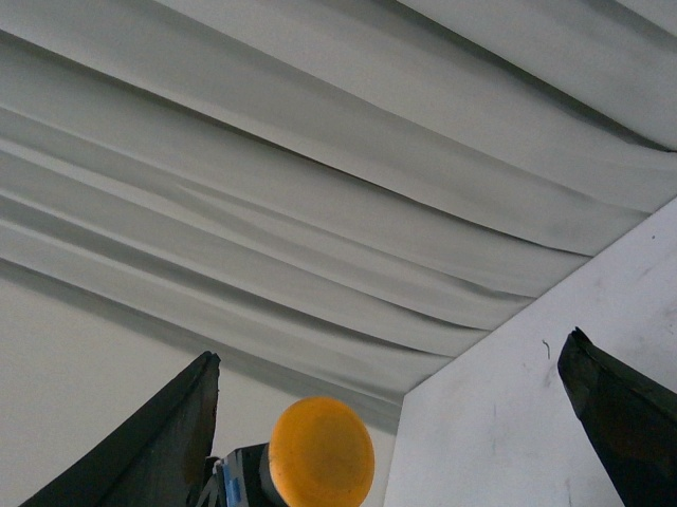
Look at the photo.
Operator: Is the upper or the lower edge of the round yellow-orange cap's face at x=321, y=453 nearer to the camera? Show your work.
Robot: Normal (right, down, forward): (0.45, -0.54, -0.72)
Result: lower
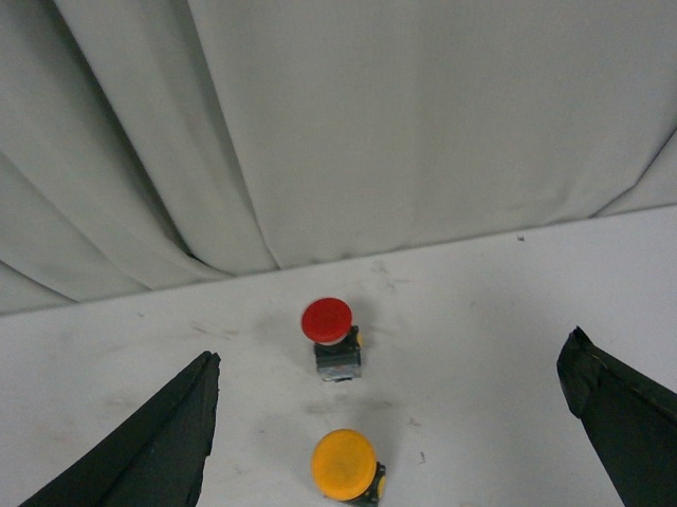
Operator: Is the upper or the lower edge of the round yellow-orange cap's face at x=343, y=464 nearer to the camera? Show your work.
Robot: Normal (right, down, forward): (-0.20, -0.68, -0.71)
Result: lower
